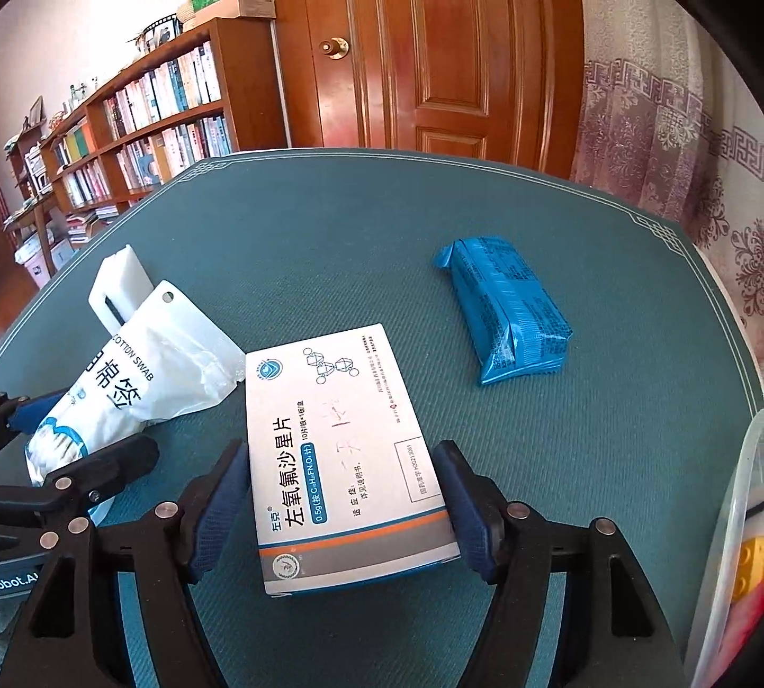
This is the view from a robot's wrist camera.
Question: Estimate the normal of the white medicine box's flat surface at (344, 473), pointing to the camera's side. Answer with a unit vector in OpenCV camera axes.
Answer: (0.00, -0.66, -0.75)

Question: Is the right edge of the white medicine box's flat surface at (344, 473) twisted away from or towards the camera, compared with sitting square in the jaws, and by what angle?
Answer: towards the camera by 6°

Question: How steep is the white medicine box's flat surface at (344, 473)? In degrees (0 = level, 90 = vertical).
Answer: 2°

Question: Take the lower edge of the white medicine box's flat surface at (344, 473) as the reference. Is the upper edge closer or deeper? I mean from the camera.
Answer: deeper

